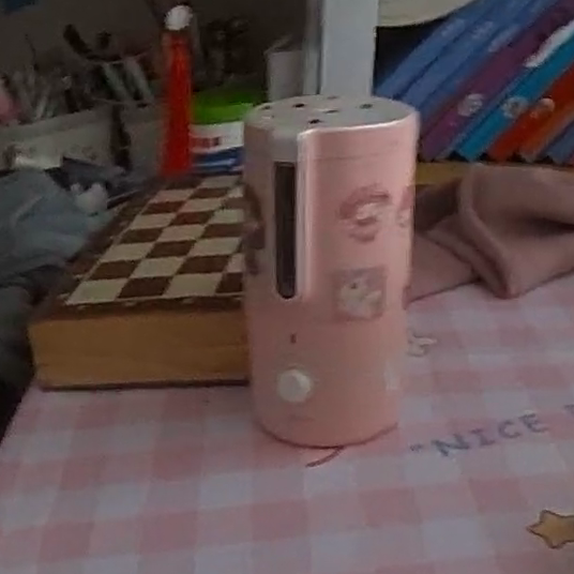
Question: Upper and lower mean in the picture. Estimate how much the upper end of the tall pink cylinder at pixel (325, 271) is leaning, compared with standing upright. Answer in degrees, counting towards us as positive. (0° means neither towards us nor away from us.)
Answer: -1

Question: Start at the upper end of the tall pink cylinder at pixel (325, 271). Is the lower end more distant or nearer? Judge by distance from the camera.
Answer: More distant.

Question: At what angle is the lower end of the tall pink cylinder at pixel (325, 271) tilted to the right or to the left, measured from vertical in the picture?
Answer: 2° to the left.

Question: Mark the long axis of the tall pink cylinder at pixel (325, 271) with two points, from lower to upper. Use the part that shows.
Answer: (324, 448) and (336, 95)

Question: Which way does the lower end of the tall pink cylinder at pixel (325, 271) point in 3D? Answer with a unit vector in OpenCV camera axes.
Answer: (0.01, 0.92, 0.39)

